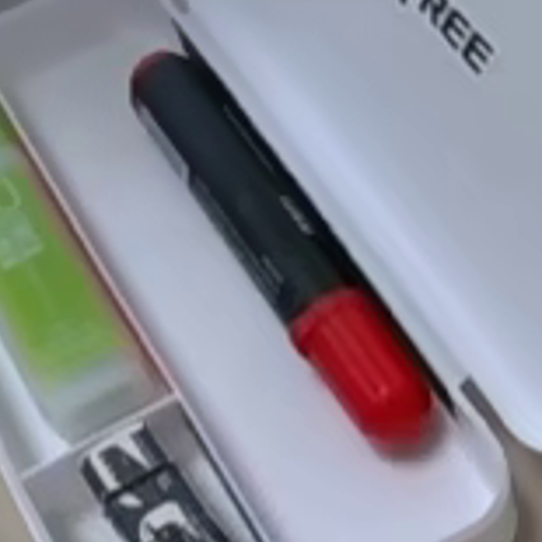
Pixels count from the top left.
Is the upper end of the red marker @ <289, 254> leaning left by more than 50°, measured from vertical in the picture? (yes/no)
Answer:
no
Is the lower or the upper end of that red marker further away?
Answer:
the upper end
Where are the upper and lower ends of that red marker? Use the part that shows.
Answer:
<149, 56> and <418, 439>
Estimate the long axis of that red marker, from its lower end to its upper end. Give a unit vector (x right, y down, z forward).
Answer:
x=-0.43, y=-0.62, z=0.66
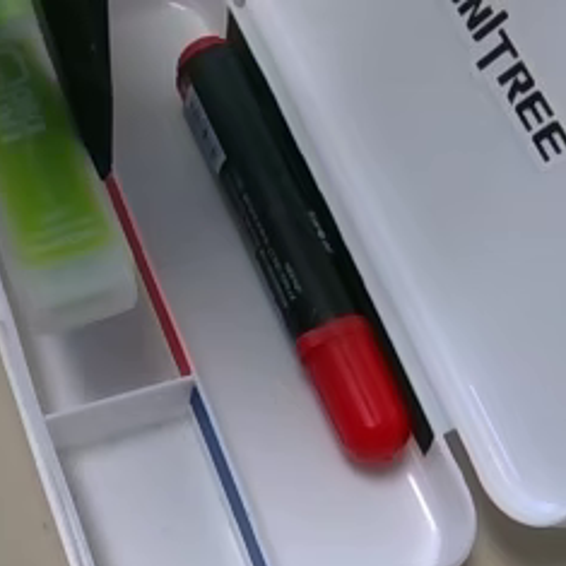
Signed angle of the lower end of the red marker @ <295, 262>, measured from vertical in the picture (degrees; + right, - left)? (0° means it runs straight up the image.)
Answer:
26
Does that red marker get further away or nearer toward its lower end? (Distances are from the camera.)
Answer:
nearer
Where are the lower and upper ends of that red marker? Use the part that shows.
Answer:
<389, 460> and <190, 44>
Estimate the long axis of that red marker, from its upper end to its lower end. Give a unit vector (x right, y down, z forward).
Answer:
x=0.38, y=0.77, z=-0.50
